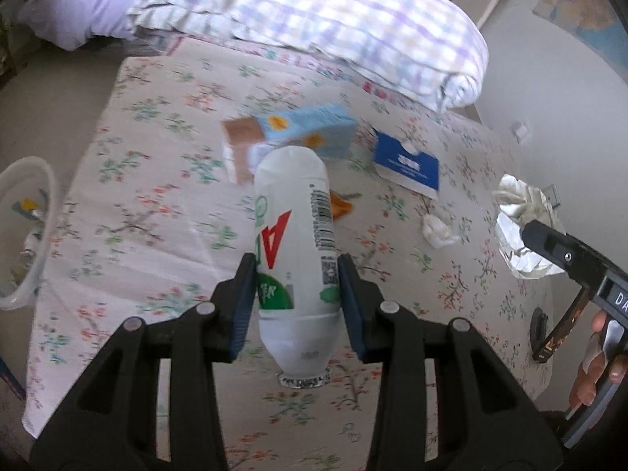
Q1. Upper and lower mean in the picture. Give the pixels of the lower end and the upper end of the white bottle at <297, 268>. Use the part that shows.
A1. <304, 387> and <291, 146>

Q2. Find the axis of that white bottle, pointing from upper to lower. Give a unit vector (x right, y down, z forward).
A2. [0.07, 0.97, -0.24]

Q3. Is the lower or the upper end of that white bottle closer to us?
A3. Lower.

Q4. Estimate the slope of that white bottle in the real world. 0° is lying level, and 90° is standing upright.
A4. 6 degrees.

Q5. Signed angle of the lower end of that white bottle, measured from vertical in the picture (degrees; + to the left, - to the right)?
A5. -3

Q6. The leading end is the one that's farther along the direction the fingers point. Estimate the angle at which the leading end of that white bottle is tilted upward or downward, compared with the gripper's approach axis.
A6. Up by 52 degrees.

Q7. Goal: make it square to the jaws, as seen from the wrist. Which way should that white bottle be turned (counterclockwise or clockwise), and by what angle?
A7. Turn it CW by 4 degrees.

